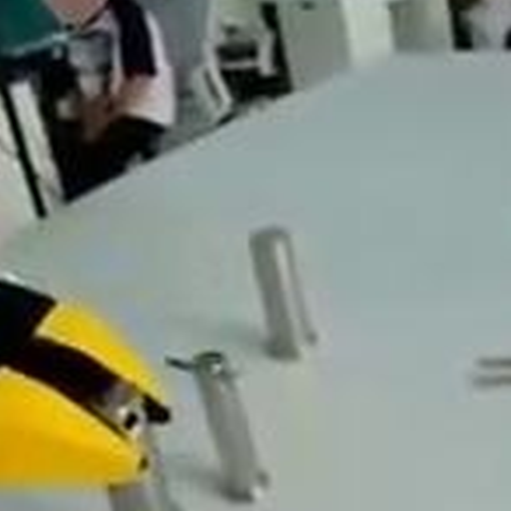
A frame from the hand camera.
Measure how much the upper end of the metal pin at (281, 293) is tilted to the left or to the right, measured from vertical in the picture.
to the left by 12 degrees
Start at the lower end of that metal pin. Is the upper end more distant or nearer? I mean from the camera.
nearer
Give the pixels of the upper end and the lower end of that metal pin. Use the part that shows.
(268, 228) and (295, 359)
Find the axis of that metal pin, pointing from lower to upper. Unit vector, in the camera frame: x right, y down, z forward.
(-0.20, -0.92, -0.34)
